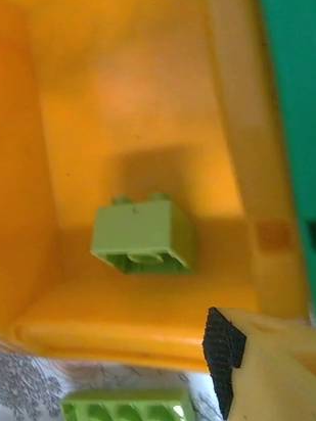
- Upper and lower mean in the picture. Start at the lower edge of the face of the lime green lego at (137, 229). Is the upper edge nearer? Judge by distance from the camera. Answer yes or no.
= no
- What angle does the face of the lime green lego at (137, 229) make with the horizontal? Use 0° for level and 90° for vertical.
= 27 deg
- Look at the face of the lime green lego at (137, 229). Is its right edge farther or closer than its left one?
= closer
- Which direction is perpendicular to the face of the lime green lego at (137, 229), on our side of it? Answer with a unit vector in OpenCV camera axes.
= [-0.38, -0.33, -0.87]
